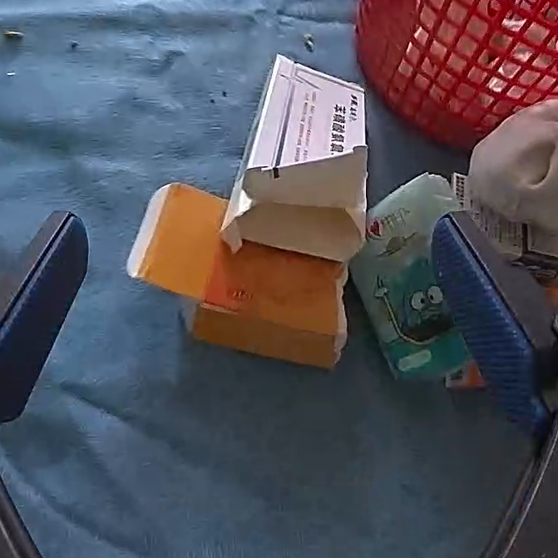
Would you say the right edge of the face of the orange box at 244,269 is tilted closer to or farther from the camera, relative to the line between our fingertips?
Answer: Farther from the camera.
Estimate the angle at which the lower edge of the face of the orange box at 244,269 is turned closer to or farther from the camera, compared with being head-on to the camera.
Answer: Closer to the camera by 19°.
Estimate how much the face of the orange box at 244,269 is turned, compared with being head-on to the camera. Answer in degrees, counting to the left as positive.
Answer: -8
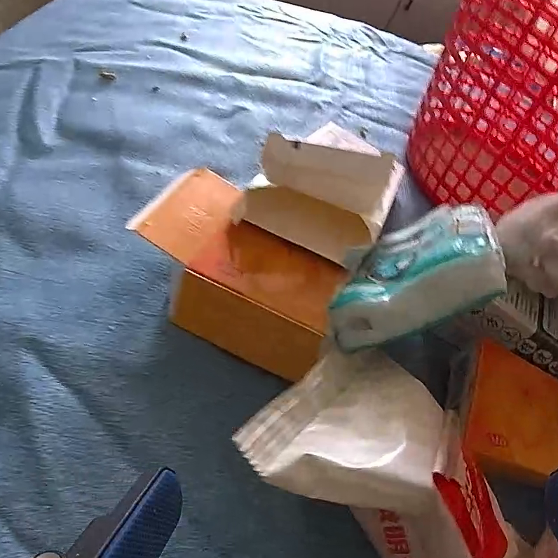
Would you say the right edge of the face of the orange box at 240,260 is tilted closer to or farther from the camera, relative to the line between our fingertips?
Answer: Farther from the camera.
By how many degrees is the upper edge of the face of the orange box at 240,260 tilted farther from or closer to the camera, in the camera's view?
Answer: Farther from the camera by 39°.
